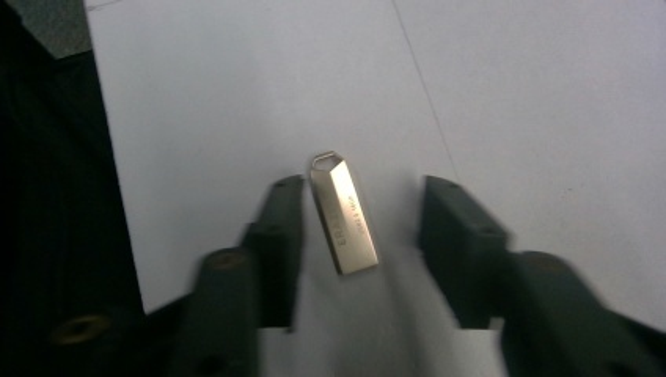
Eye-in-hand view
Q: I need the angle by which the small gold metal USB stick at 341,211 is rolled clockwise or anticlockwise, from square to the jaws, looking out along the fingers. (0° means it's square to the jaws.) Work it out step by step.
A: Ends: upper 322,154; lower 360,269
Axis, lower to upper (right, down, forward): (-0.31, -0.95, 0.09)
Fingers: (-0.01, -0.31, 0.95)
Result: 20° anticlockwise.
